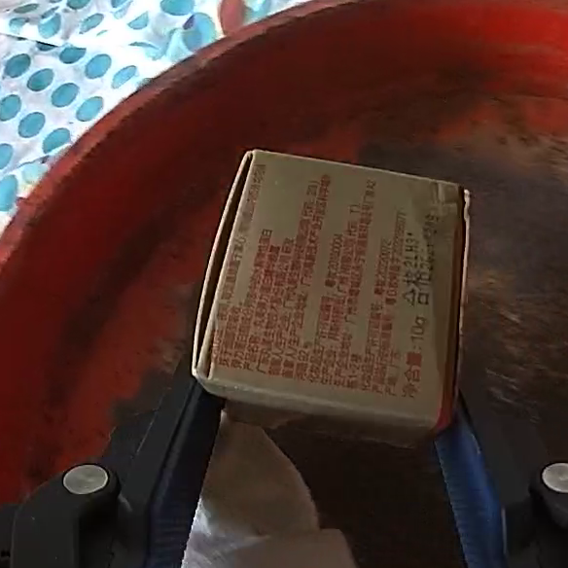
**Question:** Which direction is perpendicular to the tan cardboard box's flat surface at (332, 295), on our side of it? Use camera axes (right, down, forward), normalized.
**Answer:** [-0.04, -0.35, -0.93]

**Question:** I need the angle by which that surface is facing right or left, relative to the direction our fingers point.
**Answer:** 0°

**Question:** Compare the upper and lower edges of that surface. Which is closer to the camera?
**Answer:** lower

